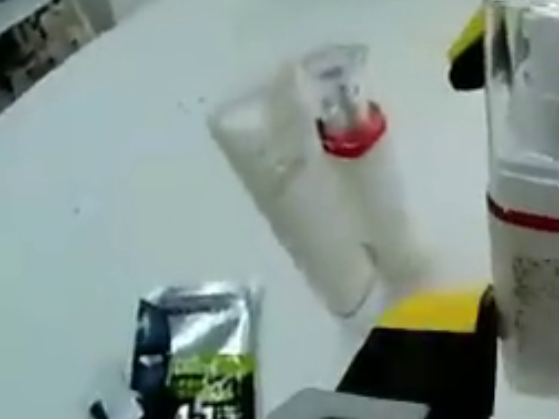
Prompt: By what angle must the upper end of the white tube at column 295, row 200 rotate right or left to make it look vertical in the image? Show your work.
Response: Ends: upper column 243, row 86; lower column 359, row 309
Result: Turn it right by 27°

